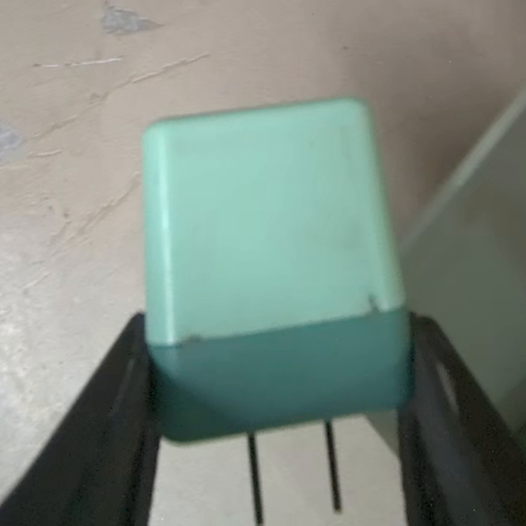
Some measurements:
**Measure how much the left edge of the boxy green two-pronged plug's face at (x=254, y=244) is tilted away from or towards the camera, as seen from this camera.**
towards the camera by 1 deg

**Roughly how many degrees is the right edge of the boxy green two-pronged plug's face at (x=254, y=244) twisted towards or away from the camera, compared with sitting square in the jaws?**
away from the camera by 4 deg

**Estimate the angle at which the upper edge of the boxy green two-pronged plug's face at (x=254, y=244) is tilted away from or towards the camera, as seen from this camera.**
0 deg

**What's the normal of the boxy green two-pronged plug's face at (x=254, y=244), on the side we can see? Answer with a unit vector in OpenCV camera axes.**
x=0.03, y=0.03, z=-1.00

